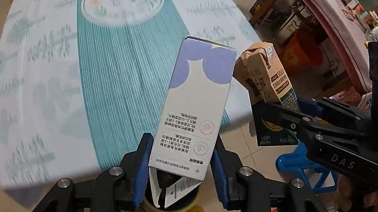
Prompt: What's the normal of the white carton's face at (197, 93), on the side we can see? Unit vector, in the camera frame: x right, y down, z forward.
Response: [0.01, -0.04, -1.00]

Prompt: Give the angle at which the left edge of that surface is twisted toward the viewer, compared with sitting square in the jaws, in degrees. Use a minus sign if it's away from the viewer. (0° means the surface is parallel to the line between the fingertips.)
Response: -4

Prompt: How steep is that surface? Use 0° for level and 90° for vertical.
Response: 20 degrees

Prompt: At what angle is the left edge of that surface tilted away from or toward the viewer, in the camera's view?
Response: 3 degrees toward the viewer

